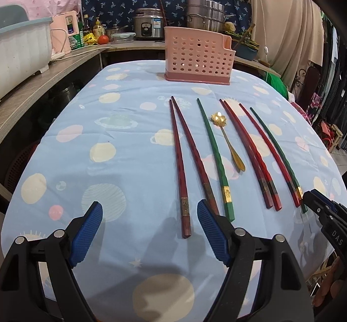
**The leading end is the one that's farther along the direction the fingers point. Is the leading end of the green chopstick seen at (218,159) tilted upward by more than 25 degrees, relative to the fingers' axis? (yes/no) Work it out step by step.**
Ends: upper (197,98); lower (231,222)
Axis, lower to upper (right, down, forward): x=-0.03, y=-0.77, z=0.64
Fingers: x=-0.17, y=-0.27, z=0.95
Result: yes

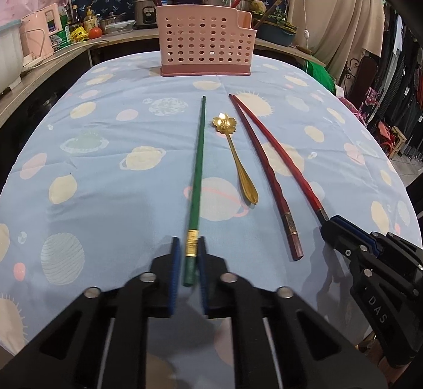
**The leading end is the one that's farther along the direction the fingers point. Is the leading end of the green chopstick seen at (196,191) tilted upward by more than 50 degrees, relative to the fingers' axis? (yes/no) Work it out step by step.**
Ends: upper (203,96); lower (187,286)
Axis, lower to upper (right, down, forward): x=0.03, y=-0.84, z=0.55
Fingers: x=-0.13, y=-0.27, z=0.95
Result: no

